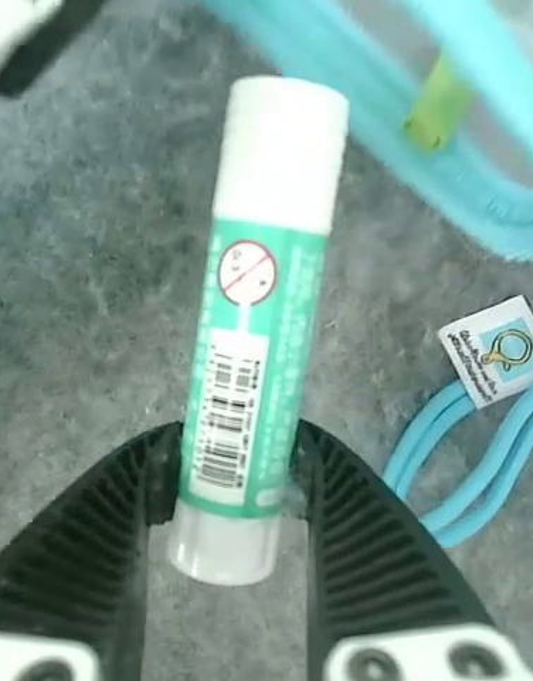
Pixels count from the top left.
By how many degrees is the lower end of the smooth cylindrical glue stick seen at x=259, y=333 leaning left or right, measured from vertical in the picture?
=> left by 8°
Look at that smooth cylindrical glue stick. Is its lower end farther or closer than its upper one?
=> farther
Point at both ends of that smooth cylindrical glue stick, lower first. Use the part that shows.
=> x=222, y=584 and x=296, y=79
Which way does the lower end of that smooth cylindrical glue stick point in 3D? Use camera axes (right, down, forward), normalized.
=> x=-0.15, y=0.98, z=0.15
